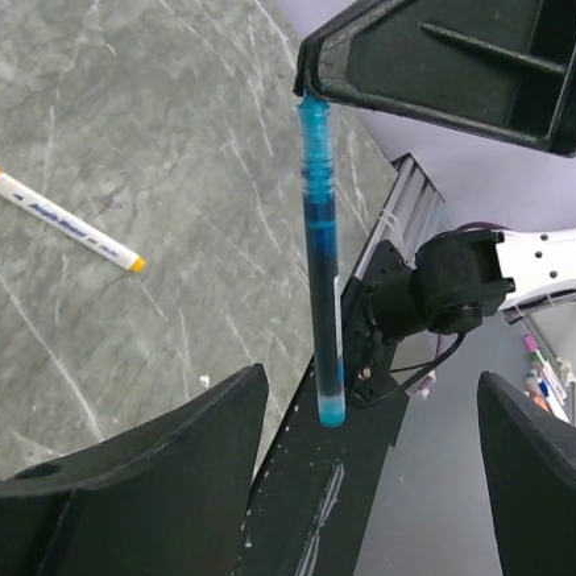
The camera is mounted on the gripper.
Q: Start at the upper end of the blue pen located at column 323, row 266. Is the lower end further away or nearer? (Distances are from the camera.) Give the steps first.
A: Ends: lower column 332, row 426; upper column 313, row 96
Axis, upper to lower (right, down, forward): x=0.08, y=0.90, z=0.44
Result: further away
